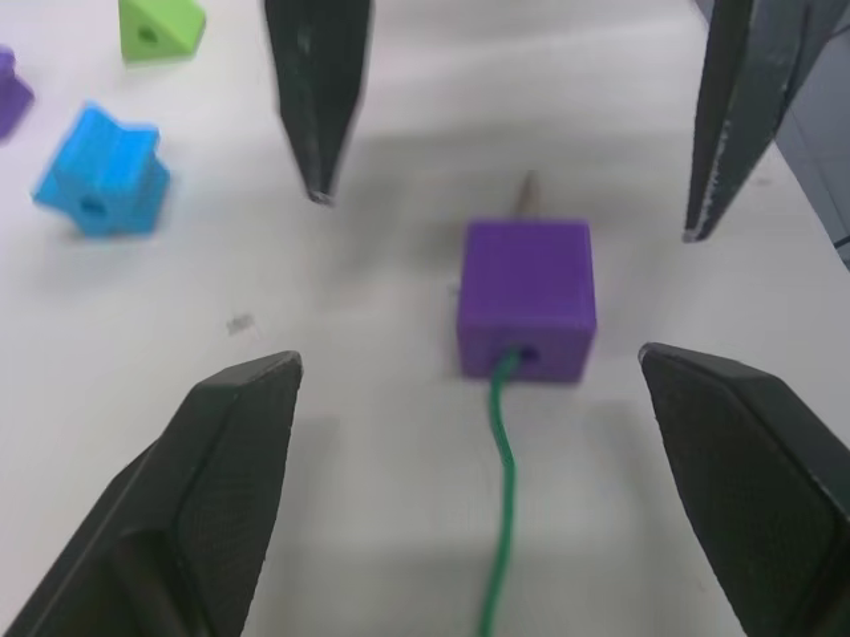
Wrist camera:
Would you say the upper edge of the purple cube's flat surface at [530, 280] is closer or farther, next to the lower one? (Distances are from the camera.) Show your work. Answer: Normal (right, down, forward): (-0.12, -0.52, -0.85)
Result: farther
